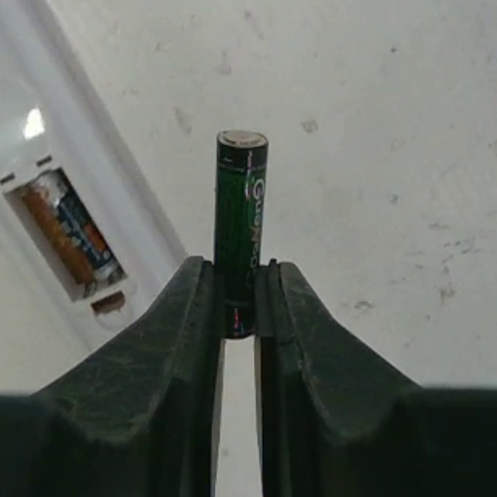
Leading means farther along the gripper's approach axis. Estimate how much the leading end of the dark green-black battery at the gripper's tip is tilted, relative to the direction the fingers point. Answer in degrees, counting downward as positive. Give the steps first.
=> Ends: upper <241, 131>; lower <236, 338>
Axis, lower to upper (right, down, forward): [0.03, -0.93, -0.38]
Fingers: [0.00, -0.82, 0.57]
Result: -57
